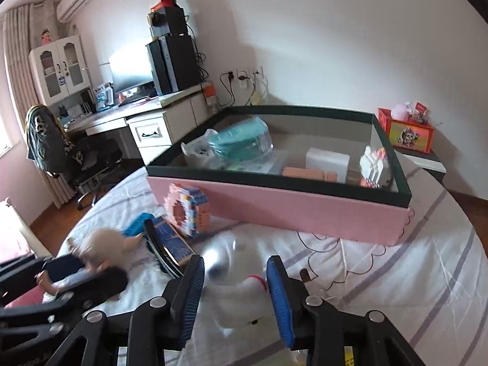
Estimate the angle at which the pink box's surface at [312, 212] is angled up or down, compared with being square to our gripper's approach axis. Down by 28°
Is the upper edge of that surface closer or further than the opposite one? Closer
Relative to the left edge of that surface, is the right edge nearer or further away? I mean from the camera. Nearer
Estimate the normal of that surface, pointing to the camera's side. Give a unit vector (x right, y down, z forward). x=-0.36, y=0.54, z=-0.76
